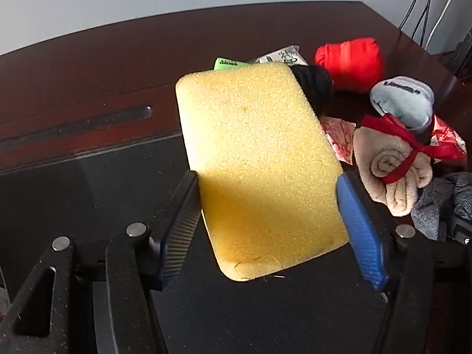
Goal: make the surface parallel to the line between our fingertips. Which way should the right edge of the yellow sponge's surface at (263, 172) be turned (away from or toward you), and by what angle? Turn it toward me by 7 degrees
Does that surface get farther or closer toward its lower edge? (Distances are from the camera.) Closer
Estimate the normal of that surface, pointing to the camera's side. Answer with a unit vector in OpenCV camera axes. (0.02, -0.25, -0.97)
